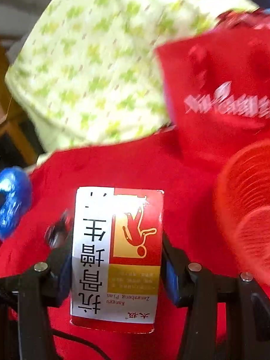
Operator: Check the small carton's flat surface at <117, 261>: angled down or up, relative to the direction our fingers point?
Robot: Up.
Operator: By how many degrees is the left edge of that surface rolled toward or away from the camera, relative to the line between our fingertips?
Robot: Away by 7 degrees.
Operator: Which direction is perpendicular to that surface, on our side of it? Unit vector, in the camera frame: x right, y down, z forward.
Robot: (-0.01, -0.22, -0.97)
